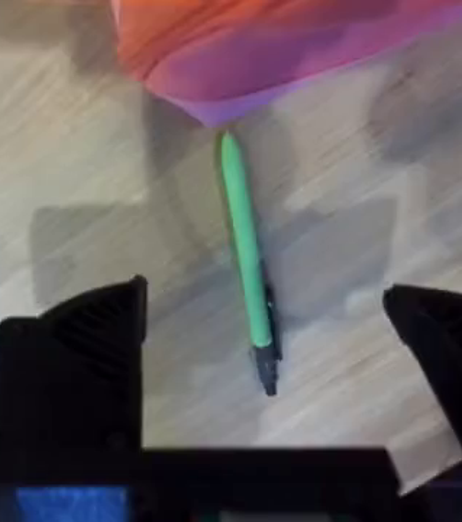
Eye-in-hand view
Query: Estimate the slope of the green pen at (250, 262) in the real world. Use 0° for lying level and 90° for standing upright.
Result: 0 deg.
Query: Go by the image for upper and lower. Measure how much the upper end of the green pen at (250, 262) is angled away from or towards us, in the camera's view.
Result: 20 deg towards us.
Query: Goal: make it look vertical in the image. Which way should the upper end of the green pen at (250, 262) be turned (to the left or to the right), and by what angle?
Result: Turn it 10 deg to the right.
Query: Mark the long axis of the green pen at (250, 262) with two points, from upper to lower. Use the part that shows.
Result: (226, 132) and (274, 395)
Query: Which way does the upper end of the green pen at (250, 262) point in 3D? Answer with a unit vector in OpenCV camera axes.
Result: (-0.18, -0.93, -0.32)
